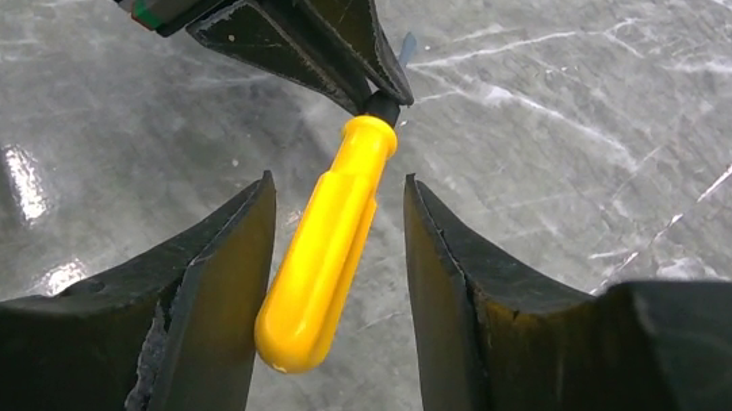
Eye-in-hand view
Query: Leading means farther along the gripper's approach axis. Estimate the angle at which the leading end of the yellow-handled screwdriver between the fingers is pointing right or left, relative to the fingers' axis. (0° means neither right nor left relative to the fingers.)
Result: 15 deg right
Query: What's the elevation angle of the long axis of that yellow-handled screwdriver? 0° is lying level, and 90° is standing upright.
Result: 22 deg
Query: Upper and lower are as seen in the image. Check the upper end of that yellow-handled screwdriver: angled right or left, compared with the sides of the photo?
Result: right
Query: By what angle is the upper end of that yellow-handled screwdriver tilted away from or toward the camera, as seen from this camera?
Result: 38 deg away
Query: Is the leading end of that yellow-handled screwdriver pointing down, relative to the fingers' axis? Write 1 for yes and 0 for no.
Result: 1
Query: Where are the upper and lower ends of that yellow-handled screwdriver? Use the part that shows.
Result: column 386, row 93 and column 280, row 371
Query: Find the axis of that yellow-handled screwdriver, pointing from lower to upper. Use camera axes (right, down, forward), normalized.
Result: [0.26, -0.74, 0.62]
